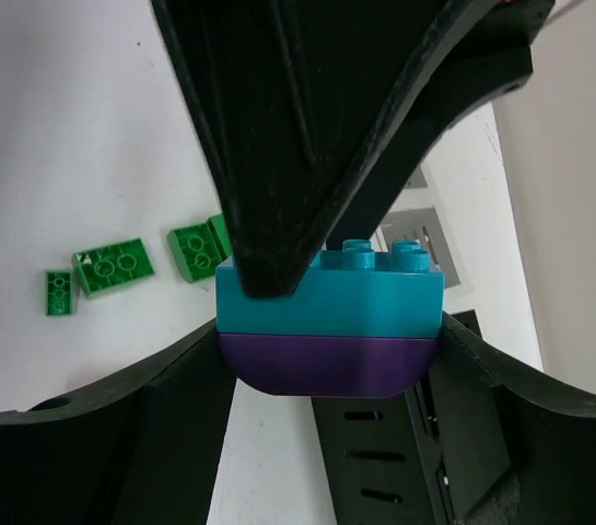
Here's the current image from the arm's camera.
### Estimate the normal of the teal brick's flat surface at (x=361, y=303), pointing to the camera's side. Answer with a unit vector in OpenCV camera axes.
[-0.06, 0.15, -0.99]

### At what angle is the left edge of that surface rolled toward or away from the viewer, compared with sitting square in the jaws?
Toward the viewer by 3 degrees

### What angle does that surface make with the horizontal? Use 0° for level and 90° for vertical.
43 degrees

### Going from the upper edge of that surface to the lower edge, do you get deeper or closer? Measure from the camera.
Deeper

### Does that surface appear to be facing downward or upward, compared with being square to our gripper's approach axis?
Upward

